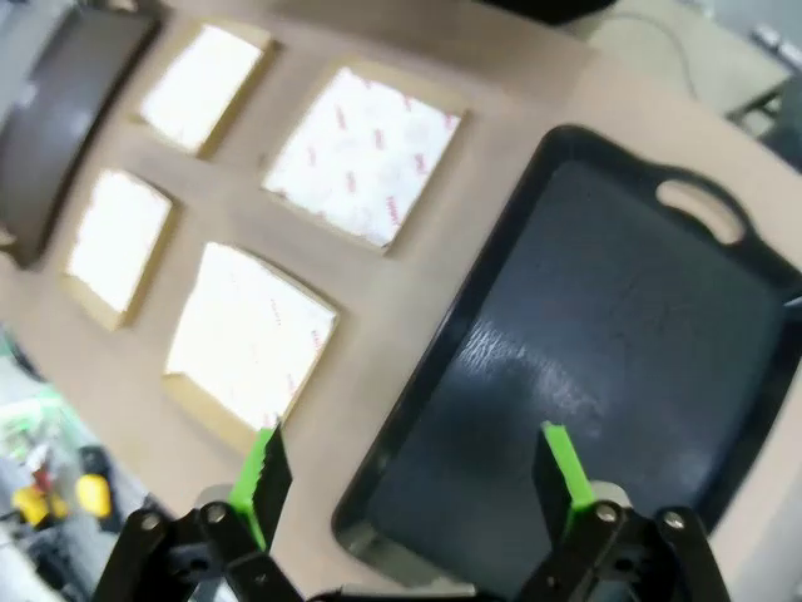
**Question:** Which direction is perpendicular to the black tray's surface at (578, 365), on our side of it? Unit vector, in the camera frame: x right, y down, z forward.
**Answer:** (-0.19, -0.06, -0.98)

